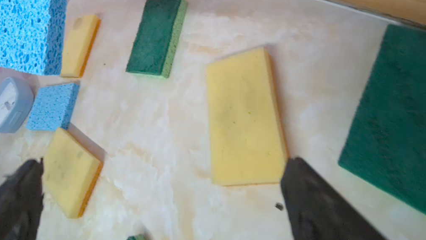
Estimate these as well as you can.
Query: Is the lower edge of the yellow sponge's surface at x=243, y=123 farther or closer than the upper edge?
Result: Closer
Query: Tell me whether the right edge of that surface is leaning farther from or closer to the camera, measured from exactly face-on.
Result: Closer
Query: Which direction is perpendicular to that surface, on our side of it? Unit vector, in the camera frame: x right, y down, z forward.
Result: (-0.49, -0.23, -0.84)
